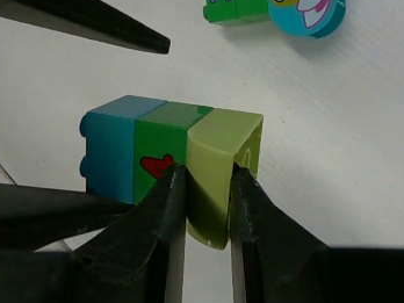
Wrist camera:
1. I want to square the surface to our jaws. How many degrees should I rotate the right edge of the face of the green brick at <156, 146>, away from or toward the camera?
turn it 20 degrees away from the camera
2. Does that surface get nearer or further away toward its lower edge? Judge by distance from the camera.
further away
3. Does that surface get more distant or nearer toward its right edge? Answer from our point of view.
nearer
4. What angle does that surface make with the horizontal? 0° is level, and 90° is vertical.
7 degrees
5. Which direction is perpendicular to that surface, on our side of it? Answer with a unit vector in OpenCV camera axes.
[-0.38, 0.26, -0.89]
